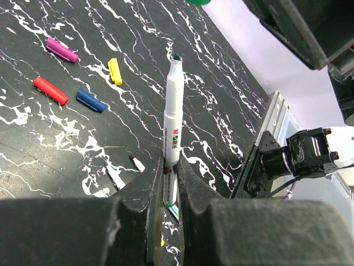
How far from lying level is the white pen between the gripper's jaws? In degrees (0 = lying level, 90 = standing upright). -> 49°
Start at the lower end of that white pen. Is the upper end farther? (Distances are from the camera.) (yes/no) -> no
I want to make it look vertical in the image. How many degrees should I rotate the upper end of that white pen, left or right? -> turn it left by 3°
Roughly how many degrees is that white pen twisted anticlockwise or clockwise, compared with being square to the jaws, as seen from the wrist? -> clockwise by 3°
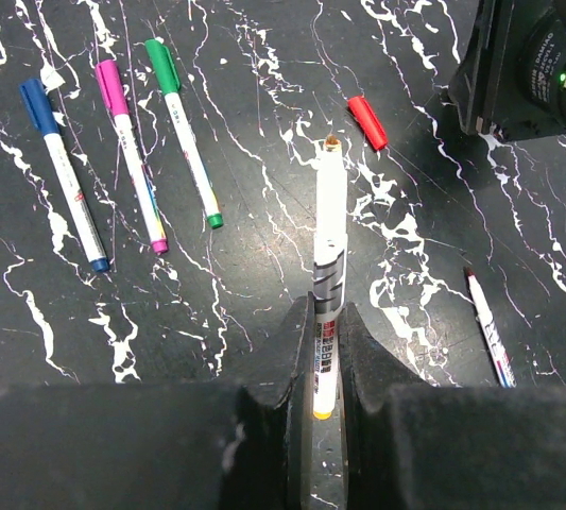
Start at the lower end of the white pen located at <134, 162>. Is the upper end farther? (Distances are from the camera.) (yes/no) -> yes
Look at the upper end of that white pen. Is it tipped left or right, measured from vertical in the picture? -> left
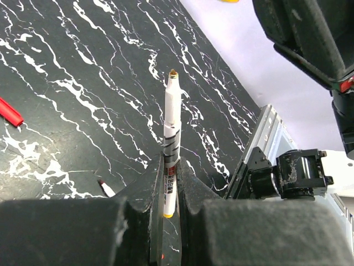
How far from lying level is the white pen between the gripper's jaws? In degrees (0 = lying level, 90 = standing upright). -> 44°
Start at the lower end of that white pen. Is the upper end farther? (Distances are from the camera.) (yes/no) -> no
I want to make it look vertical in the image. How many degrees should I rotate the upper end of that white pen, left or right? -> turn it left by 3°
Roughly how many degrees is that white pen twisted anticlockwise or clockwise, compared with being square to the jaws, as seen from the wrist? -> clockwise by 2°
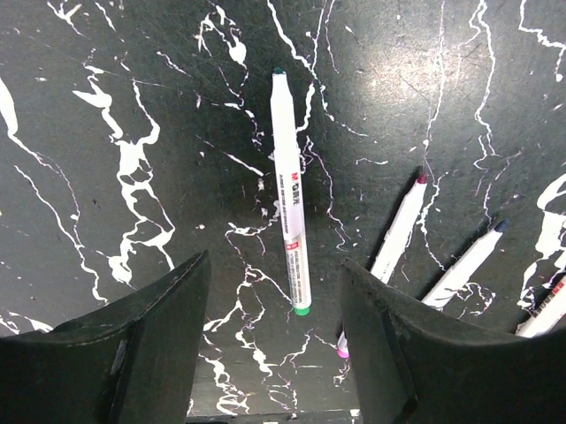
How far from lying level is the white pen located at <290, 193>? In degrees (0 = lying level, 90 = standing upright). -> 4°
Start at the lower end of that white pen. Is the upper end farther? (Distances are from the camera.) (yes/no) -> no
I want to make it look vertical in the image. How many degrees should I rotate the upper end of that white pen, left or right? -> turn it right by 6°
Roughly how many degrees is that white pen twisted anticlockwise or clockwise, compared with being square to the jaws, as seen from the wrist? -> anticlockwise by 6°
